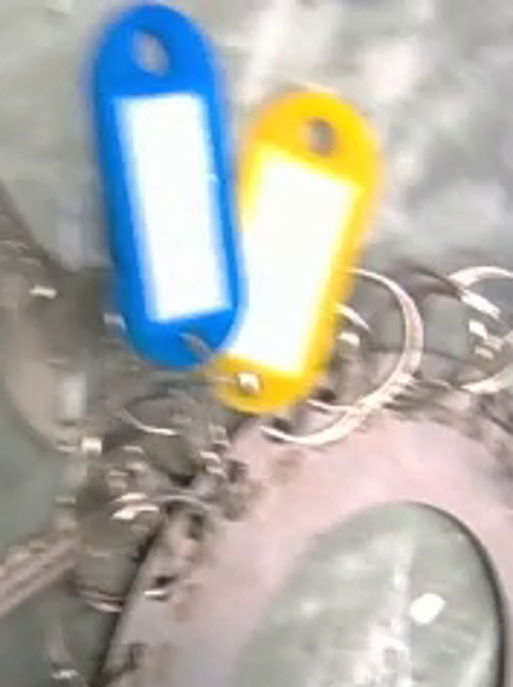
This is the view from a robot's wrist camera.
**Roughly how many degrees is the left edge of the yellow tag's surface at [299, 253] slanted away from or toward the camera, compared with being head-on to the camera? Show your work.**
Normal (right, down, forward): [0.39, -0.12, -0.91]
Result: toward by 25°

